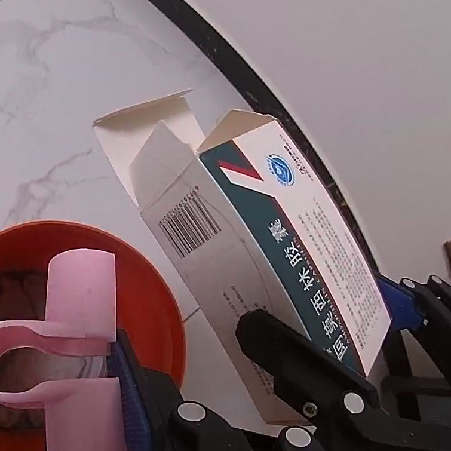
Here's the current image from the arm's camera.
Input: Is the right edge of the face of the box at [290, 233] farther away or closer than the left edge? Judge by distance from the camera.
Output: farther away
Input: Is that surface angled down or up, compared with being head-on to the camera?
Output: up
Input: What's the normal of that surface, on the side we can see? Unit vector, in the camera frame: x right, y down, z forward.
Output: x=0.59, y=-0.41, z=-0.70
